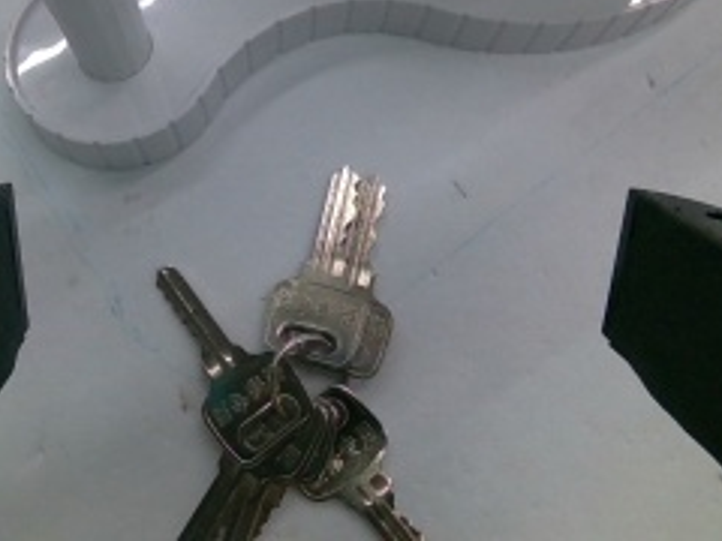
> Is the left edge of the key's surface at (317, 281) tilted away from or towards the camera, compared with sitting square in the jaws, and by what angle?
2 degrees away
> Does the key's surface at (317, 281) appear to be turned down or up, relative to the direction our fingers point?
up
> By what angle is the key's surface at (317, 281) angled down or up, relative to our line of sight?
15 degrees up
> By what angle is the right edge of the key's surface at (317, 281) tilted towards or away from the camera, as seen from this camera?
4 degrees away
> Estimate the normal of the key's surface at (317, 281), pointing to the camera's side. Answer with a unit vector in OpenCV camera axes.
(0.13, -0.27, -0.95)
